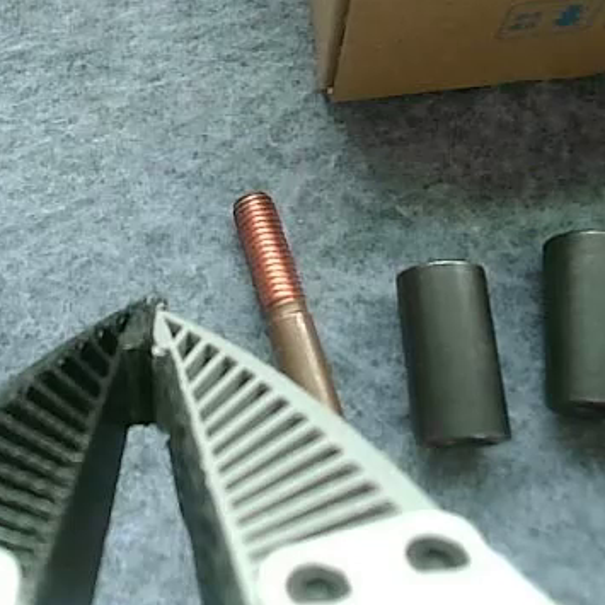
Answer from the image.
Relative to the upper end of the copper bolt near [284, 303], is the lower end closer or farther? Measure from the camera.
Closer.
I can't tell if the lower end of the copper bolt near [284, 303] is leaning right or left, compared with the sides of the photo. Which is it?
Right.
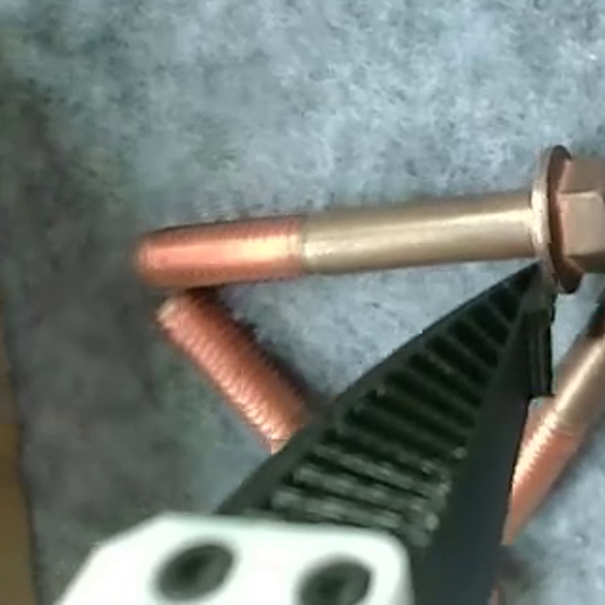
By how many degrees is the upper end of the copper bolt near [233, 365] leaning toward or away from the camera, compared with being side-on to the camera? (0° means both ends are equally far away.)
Away from the camera by 3°.
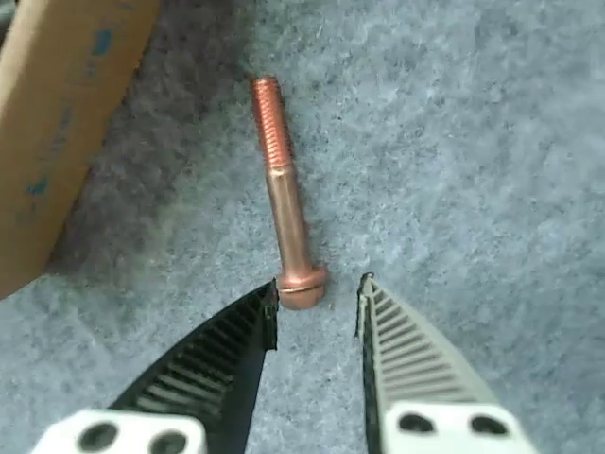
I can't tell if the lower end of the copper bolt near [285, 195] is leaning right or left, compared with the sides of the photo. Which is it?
Right.
